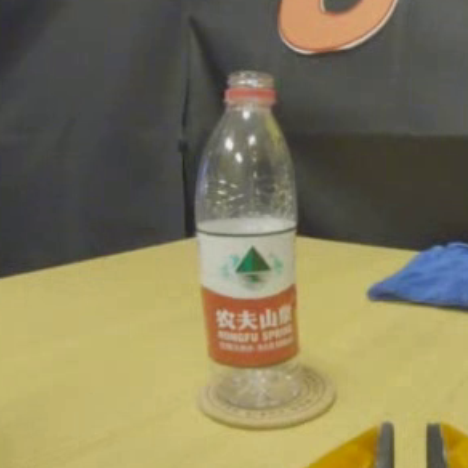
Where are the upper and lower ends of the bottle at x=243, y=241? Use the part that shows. x=248, y=72 and x=256, y=411
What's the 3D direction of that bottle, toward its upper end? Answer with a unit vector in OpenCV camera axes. x=-0.01, y=-1.00, z=-0.09
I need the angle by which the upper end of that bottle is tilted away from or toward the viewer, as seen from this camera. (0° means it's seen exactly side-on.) toward the viewer by 7 deg
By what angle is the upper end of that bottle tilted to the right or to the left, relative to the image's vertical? to the left by 1 deg
